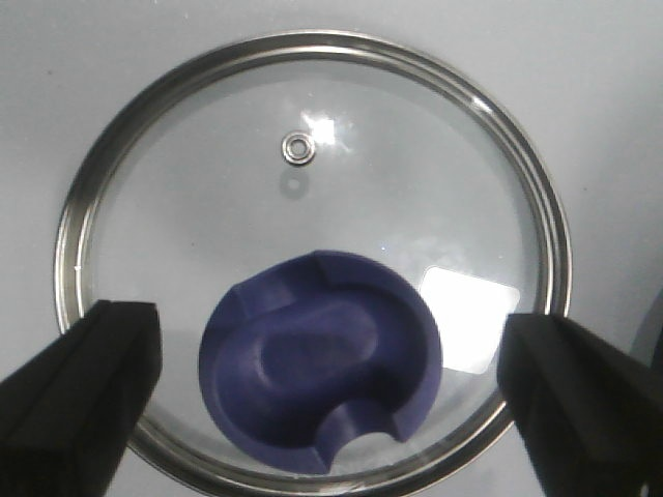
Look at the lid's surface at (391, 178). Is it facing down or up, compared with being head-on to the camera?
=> Down
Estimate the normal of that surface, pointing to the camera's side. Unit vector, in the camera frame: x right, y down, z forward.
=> x=0.06, y=0.27, z=-0.96
